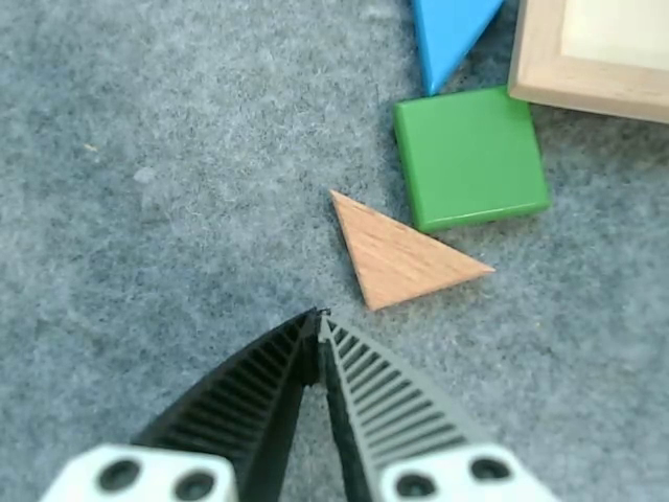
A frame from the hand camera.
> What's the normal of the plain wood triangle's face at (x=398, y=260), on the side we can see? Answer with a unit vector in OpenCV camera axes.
x=-0.07, y=-0.07, z=-1.00
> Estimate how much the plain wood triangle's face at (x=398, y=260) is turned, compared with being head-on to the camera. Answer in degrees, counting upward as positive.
3
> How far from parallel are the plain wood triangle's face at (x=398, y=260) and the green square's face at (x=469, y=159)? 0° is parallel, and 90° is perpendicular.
3°
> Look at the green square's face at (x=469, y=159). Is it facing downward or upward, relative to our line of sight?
Upward
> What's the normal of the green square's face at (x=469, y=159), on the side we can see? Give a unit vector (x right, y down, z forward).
x=-0.03, y=-0.09, z=-1.00
